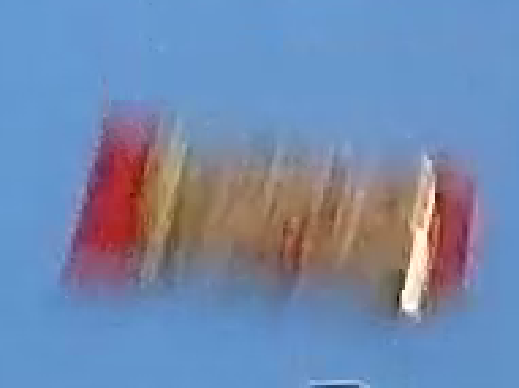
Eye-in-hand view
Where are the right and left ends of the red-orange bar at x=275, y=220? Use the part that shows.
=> x=474, y=252 and x=75, y=186
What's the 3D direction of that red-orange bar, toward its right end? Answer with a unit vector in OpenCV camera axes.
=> [0.99, 0.17, -0.04]
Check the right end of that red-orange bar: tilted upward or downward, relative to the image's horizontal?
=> Down.
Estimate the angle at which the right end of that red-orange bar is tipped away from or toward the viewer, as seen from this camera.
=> 2 degrees toward.
